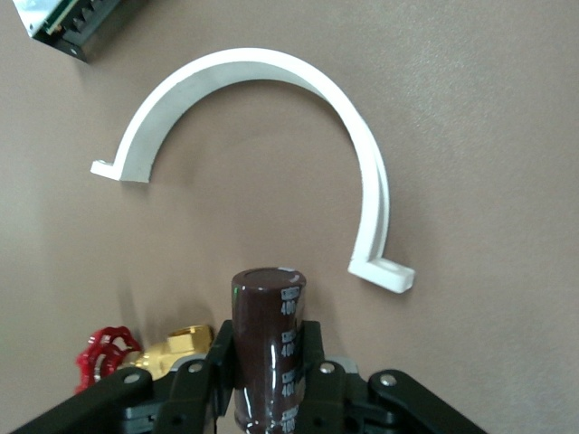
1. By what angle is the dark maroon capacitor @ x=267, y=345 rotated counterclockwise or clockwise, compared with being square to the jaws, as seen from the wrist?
1 degree CW
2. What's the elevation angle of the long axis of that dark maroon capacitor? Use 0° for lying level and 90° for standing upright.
2 degrees
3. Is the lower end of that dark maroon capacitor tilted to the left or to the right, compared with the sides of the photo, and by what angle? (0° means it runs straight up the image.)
0 degrees
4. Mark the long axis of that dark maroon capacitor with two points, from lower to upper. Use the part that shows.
x=267, y=433 and x=267, y=268
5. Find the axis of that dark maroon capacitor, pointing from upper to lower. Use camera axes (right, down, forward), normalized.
(0.00, 1.00, 0.04)
